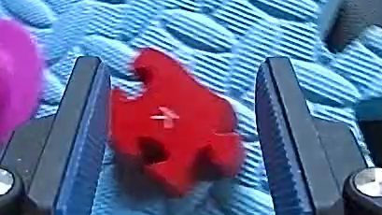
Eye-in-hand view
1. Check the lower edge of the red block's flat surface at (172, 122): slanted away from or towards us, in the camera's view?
Towards us.
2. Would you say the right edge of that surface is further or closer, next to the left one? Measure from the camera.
Closer.
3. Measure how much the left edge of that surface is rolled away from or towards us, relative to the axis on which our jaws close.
Away from us by 13°.
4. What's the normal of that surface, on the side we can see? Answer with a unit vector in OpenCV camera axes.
(-0.21, -0.36, -0.91)
